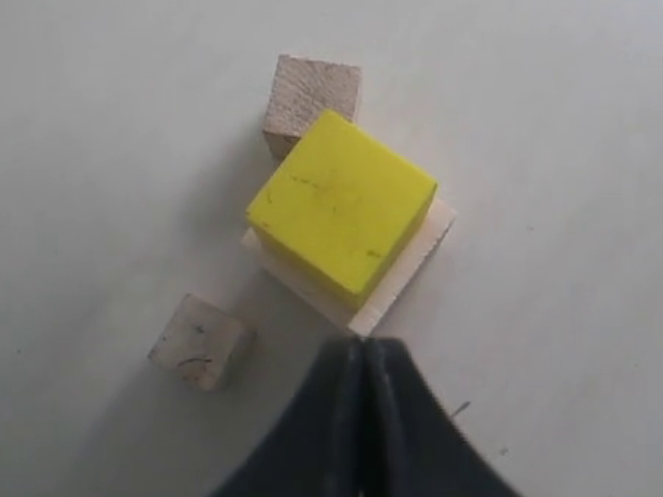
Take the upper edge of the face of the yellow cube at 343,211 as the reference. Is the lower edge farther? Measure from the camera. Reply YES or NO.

NO

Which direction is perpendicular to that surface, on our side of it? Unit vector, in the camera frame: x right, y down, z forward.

(-0.06, -0.18, -0.98)

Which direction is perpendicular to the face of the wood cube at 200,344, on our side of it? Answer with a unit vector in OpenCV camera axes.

(-0.03, -0.20, -0.98)

